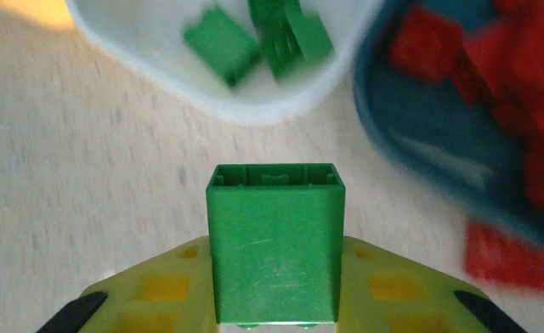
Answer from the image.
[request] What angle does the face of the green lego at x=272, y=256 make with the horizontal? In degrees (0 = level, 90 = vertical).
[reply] 18°
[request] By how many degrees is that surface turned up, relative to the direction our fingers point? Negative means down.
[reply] 16
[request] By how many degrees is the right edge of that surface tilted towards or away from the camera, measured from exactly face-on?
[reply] 1° towards
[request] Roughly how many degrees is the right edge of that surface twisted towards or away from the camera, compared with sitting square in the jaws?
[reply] 0°
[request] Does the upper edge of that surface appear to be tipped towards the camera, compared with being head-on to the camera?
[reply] Yes
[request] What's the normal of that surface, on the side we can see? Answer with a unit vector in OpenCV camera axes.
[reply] x=-0.02, y=0.28, z=-0.96
